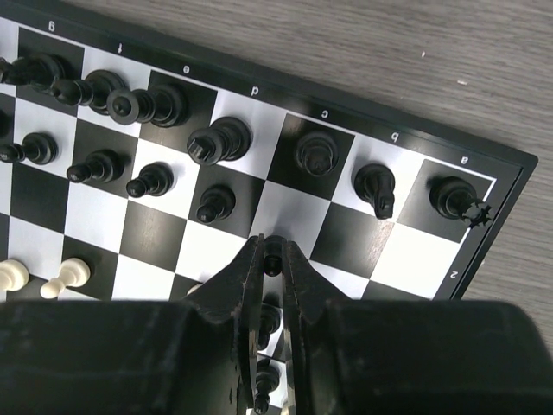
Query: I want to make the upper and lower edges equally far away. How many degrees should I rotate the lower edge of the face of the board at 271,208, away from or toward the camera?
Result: Turn it 18 deg toward the camera
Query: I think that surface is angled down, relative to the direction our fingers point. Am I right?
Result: No
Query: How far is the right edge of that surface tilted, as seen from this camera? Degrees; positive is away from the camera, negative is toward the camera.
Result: -8
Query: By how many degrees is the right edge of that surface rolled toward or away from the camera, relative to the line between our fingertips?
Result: 7 deg toward
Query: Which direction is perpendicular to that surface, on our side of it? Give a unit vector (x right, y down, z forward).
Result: x=-0.12, y=0.30, z=-0.95
